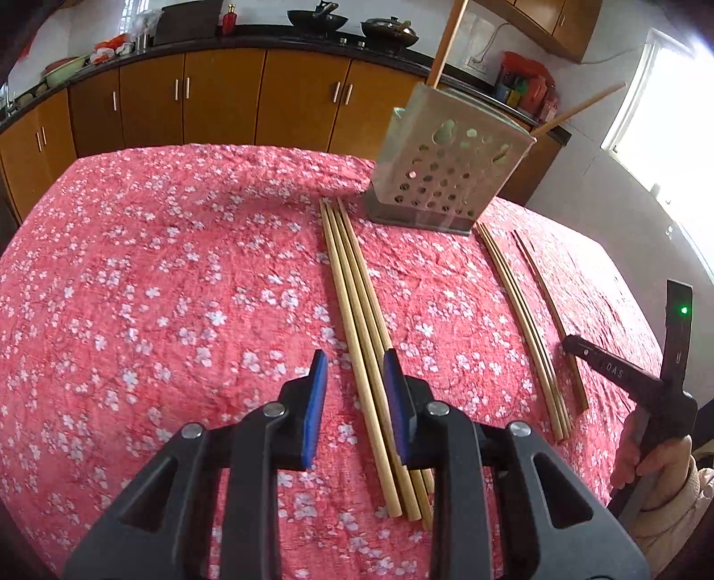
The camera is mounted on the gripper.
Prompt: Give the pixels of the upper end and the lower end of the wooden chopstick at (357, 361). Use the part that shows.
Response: (322, 201) and (395, 517)

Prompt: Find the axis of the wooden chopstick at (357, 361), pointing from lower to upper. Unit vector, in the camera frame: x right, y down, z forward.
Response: [-0.21, -0.80, 0.56]

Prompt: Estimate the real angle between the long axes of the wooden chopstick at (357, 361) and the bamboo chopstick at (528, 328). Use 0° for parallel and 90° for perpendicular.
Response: 9 degrees.

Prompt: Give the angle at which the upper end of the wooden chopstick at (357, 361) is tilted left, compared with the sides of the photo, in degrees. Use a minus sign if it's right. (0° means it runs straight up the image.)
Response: 13

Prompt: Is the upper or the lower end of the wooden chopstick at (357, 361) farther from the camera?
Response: Upper.

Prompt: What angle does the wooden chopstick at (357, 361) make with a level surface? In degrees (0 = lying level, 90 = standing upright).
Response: 0 degrees.

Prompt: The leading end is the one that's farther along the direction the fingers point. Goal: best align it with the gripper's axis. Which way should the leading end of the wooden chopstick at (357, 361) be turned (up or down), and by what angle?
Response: Turn it down by 40 degrees.

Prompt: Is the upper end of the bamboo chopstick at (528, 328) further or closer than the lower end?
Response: Further.

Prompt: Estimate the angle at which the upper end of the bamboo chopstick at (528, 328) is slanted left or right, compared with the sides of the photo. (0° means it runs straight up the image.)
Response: Left by 21 degrees.

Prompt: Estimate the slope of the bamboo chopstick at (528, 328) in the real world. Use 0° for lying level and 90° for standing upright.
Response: 0 degrees.

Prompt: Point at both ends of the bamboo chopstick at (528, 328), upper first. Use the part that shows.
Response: (478, 222) and (561, 440)

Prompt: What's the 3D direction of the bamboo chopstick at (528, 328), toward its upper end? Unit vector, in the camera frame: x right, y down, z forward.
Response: [-0.06, -0.79, 0.61]

